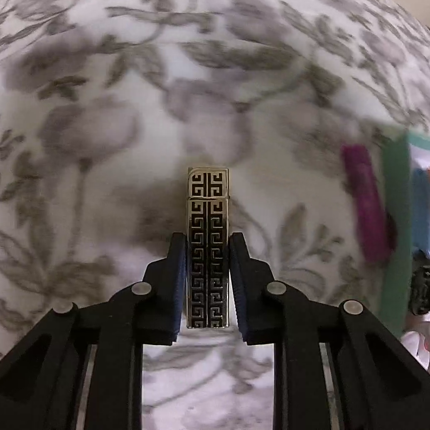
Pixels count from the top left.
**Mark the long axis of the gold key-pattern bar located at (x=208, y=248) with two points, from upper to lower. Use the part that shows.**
(x=208, y=167) and (x=208, y=327)

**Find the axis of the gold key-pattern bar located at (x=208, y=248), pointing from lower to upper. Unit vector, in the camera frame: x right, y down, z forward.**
(0.00, -1.00, -0.01)

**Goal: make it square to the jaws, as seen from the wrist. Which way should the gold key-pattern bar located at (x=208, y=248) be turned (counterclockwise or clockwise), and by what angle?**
0°.

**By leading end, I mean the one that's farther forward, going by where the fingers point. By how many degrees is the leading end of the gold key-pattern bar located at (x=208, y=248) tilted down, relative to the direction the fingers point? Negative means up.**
-67

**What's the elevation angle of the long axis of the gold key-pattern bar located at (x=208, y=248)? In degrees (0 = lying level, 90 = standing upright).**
6°.

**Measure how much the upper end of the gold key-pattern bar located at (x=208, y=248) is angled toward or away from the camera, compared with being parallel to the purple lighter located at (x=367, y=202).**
4° toward the camera.

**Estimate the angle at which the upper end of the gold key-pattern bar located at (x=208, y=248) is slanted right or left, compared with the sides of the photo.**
0°.

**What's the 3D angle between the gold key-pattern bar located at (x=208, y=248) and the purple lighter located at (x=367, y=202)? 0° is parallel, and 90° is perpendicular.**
11°.

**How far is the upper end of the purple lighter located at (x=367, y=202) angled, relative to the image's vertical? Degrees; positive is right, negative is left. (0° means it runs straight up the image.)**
-11

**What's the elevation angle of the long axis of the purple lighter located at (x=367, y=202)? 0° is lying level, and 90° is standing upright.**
1°.

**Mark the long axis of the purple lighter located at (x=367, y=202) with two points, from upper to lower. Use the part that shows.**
(x=352, y=142) and (x=376, y=263)

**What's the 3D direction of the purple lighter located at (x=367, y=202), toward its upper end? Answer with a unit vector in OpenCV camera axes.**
(-0.18, -0.98, 0.05)

